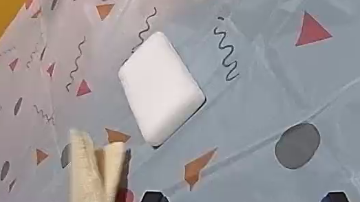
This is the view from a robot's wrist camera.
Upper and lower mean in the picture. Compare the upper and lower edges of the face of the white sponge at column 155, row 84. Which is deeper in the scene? The upper edge
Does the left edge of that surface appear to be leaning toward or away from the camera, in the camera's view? Away from the camera
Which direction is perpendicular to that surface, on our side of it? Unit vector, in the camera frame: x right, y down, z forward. x=-0.64, y=-0.39, z=-0.66
